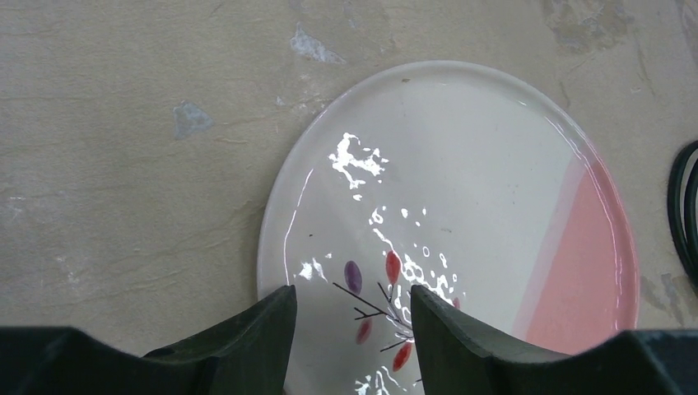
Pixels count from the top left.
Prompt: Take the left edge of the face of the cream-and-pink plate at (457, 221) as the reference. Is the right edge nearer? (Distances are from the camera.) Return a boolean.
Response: False

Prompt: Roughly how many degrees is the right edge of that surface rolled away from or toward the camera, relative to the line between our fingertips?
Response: Away from the camera by 17°

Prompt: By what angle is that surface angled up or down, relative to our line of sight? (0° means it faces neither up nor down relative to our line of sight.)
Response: Up by 5°

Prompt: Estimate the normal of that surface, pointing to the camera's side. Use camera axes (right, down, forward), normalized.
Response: [0.28, -0.14, -0.95]

